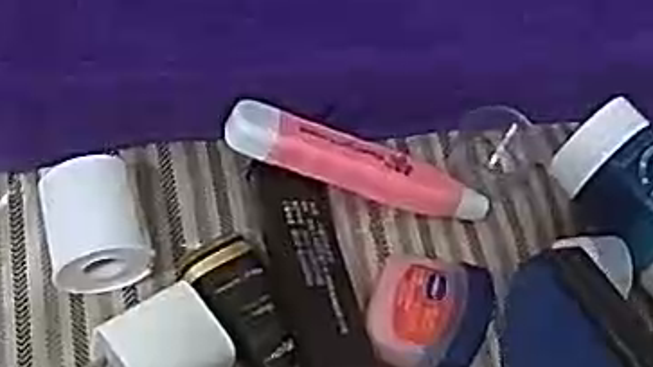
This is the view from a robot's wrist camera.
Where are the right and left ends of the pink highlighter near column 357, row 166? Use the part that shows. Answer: column 489, row 211 and column 226, row 120
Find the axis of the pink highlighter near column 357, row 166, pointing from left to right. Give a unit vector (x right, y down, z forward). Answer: x=0.90, y=0.32, z=0.30
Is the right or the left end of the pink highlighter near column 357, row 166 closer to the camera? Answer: the left end
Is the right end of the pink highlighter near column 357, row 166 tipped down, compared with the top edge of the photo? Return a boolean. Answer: true
